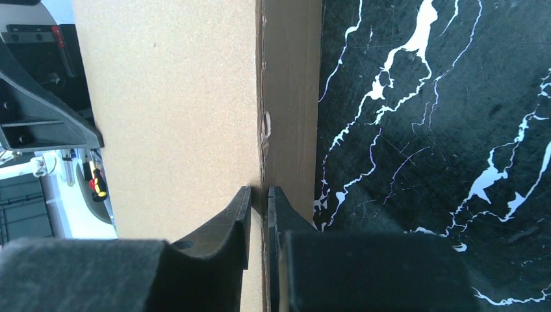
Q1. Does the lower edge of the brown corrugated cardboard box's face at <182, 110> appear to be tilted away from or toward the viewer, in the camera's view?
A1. away from the viewer

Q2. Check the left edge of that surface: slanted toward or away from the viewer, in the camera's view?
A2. away from the viewer

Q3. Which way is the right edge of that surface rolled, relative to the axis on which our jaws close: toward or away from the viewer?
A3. toward the viewer

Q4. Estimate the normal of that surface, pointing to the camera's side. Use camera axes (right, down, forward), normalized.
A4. (-0.63, 0.18, -0.76)

